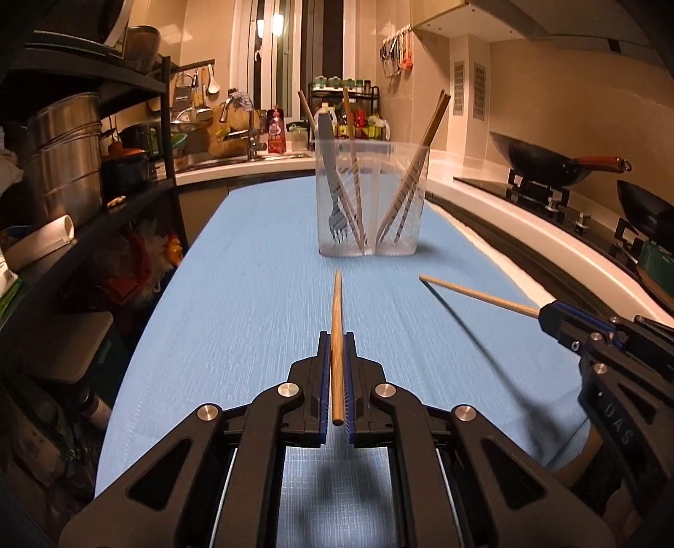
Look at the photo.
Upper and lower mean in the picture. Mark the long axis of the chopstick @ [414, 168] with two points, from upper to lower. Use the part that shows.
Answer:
[448, 94] and [378, 242]
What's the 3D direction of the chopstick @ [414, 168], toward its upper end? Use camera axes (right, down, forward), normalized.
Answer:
(0.36, -0.79, -0.49)
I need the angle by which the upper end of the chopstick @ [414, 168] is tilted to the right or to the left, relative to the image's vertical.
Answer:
right by 25 degrees
